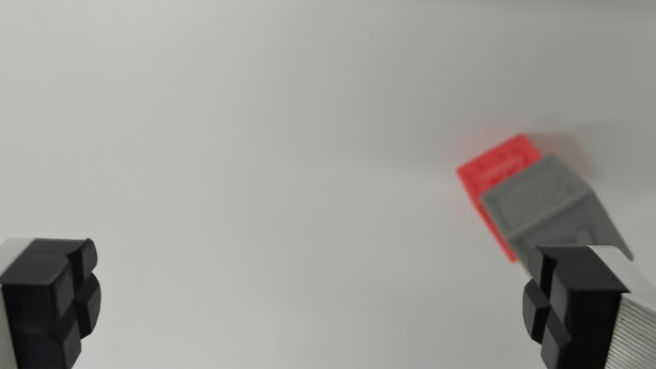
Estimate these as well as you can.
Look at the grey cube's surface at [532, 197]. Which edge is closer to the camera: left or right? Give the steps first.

Normal (right, down, forward): [-0.58, -0.73, -0.35]
Result: Right

